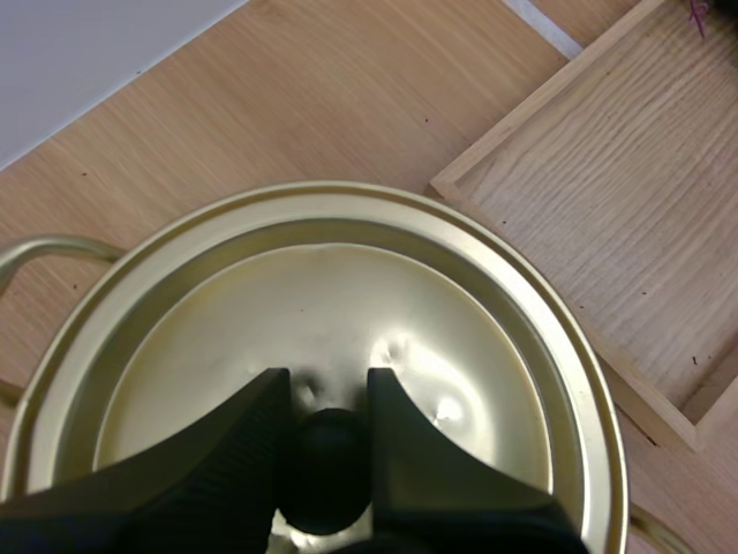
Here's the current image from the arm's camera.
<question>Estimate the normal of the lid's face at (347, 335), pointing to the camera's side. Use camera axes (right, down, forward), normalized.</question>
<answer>x=0.03, y=-0.16, z=-0.99</answer>
